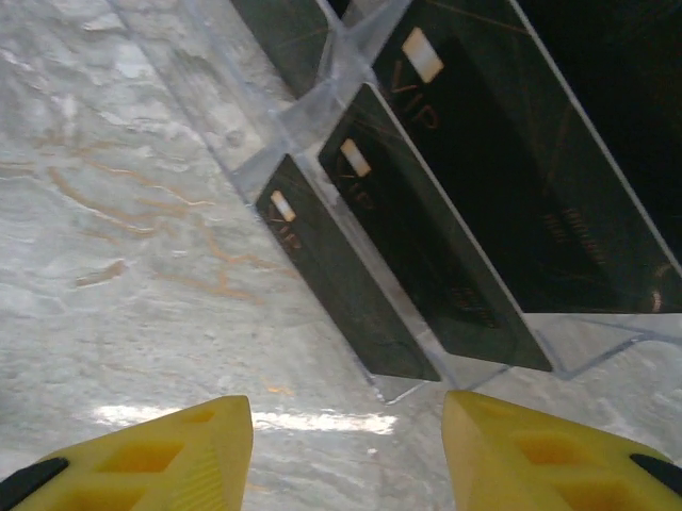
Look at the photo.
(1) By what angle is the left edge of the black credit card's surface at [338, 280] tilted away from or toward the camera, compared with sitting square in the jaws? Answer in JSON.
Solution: {"direction": "away", "degrees": 46}
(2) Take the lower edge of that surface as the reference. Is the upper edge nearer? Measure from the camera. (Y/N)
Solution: Y
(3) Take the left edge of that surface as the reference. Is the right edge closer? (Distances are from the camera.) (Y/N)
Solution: Y
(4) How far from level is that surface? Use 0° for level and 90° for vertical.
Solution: 58 degrees
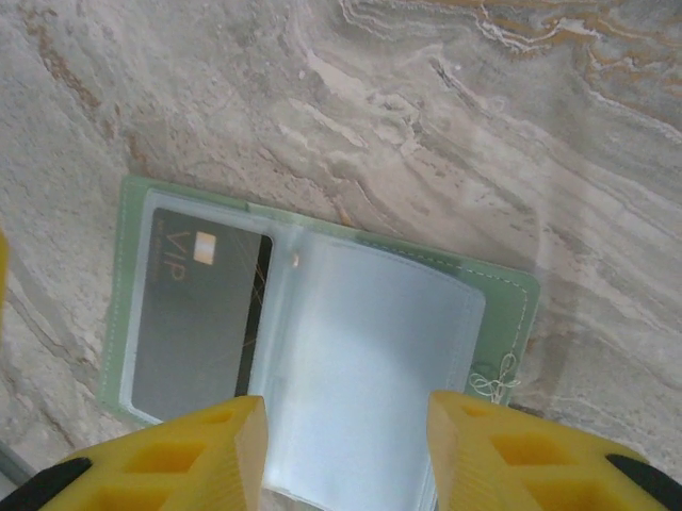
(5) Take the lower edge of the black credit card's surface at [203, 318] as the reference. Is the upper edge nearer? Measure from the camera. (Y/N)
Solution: Y
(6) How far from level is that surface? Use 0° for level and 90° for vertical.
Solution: 3 degrees
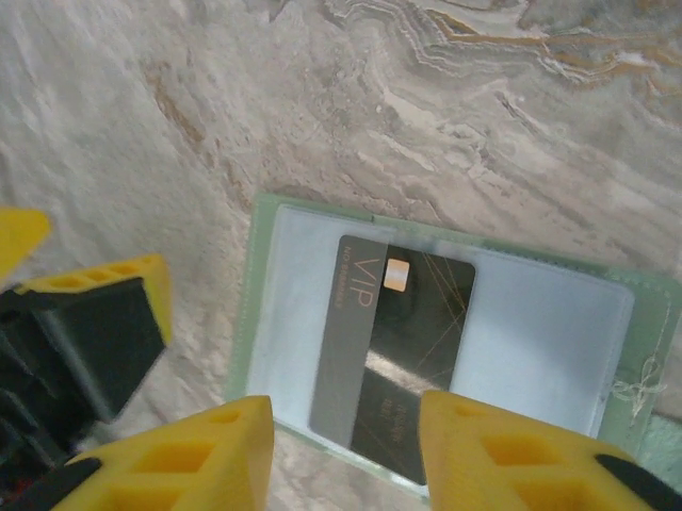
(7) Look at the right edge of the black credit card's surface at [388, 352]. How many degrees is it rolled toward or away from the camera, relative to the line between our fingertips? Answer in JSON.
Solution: {"direction": "toward", "degrees": 29}
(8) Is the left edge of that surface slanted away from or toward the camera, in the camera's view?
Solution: away
